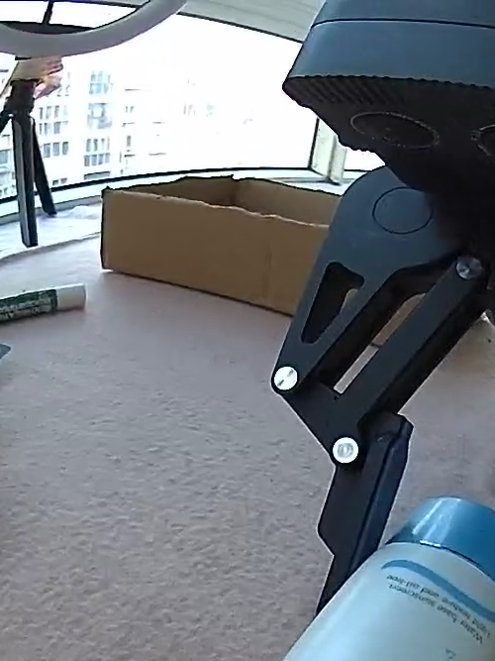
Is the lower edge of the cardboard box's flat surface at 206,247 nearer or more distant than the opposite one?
more distant
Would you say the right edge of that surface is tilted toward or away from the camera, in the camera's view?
toward the camera
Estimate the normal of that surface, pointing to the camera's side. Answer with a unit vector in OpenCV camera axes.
[-0.58, 0.29, -0.76]
